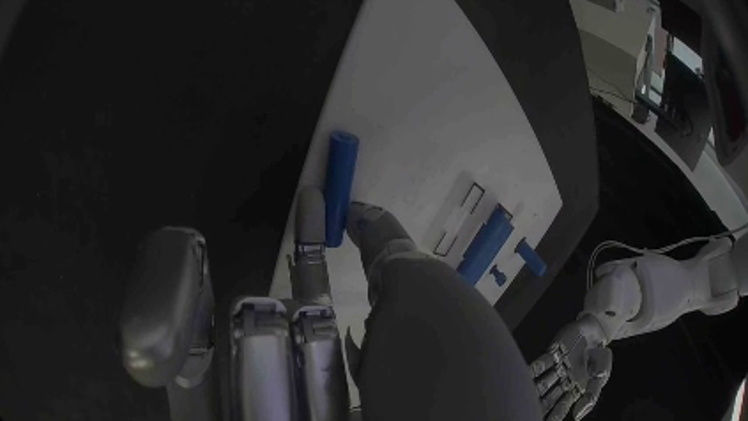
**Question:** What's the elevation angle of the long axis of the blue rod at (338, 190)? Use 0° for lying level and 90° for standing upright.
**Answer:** 3 degrees.

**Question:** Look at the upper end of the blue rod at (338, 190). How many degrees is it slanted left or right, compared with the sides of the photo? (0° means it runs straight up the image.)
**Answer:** 6 degrees right.

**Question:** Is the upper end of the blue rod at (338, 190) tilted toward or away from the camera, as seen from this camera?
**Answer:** Toward the camera.

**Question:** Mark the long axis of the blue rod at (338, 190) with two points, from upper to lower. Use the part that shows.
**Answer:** (345, 131) and (332, 247)

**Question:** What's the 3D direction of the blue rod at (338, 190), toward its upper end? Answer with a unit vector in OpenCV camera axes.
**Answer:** (0.21, -0.82, -0.53)

